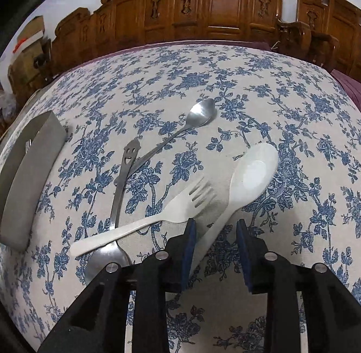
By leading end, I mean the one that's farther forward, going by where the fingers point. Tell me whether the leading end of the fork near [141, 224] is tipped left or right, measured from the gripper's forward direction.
right
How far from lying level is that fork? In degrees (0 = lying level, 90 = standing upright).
2°
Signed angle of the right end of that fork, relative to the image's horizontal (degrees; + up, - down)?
22
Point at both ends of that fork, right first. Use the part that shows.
[215, 193] and [69, 252]
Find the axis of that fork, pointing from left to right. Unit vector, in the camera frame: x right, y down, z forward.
x=0.93, y=-0.36, z=0.08
